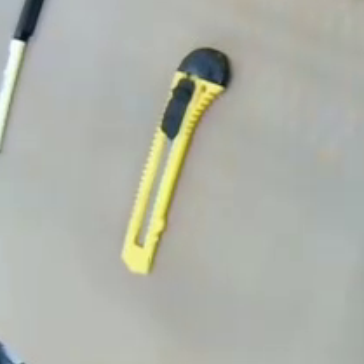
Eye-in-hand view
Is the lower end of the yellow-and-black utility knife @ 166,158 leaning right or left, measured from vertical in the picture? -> left
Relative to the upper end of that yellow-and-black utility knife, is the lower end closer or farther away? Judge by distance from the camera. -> farther away
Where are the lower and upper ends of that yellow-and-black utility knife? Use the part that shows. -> 131,271 and 208,47
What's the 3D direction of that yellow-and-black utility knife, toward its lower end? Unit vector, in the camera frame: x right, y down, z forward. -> (-0.32, 0.92, 0.21)
